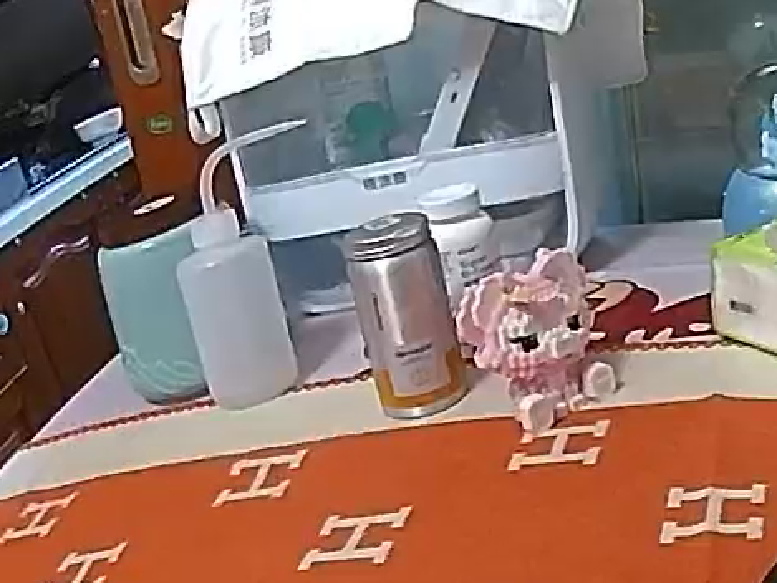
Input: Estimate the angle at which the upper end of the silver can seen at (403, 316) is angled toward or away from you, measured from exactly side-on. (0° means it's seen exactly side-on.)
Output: Toward by 16°
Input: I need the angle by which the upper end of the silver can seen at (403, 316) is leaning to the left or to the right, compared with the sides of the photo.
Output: Left by 11°
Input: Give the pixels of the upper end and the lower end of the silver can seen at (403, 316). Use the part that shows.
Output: (385, 217) and (423, 415)
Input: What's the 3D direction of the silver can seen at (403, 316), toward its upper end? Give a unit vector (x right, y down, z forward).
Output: [-0.20, -0.95, -0.25]
